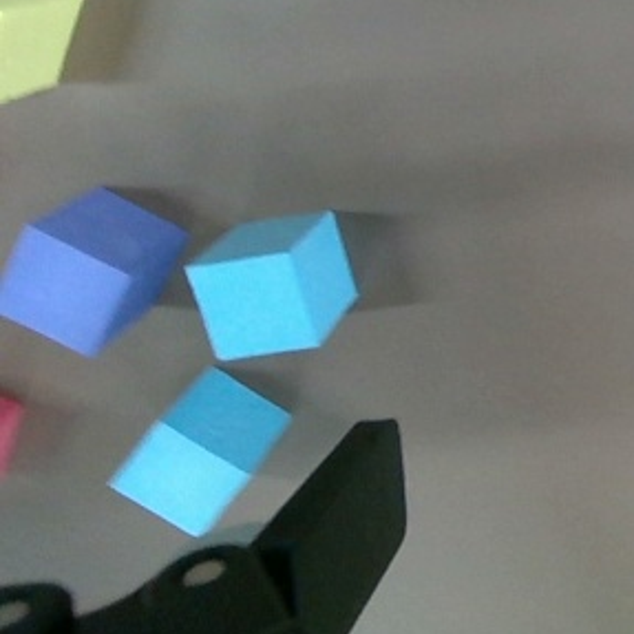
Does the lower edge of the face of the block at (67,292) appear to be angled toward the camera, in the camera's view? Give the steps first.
Normal (right, down, forward): (-0.36, 0.48, -0.80)
Result: No.

